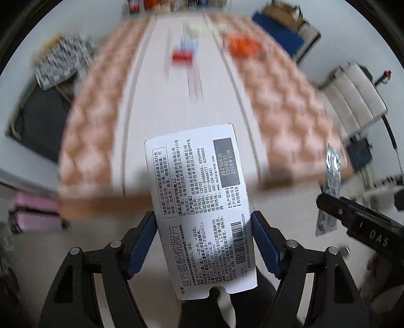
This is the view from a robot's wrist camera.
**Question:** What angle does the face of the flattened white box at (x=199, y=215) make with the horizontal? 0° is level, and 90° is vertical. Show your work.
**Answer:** Normal (right, down, forward): (-0.01, -0.12, -0.99)
Up: (0.06, -0.30, -0.95)
Result: 11 deg

